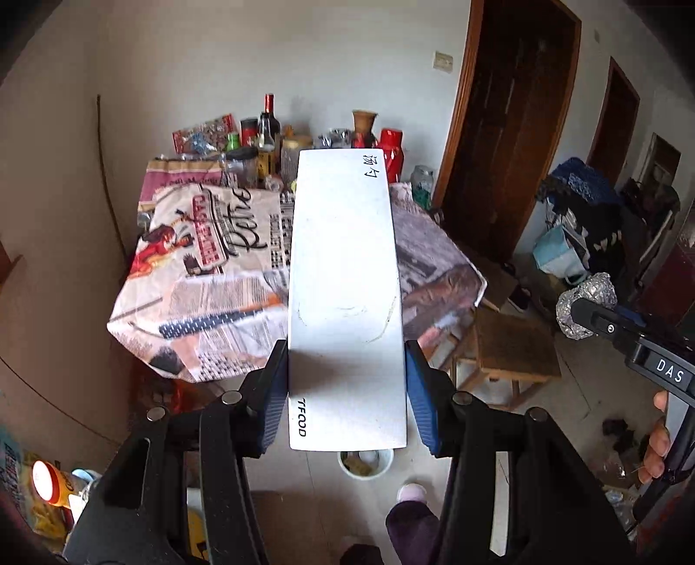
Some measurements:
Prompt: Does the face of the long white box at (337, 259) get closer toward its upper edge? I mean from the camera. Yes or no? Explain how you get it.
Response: Normal (right, down, forward): (-0.02, -0.23, -0.97)
Result: No.

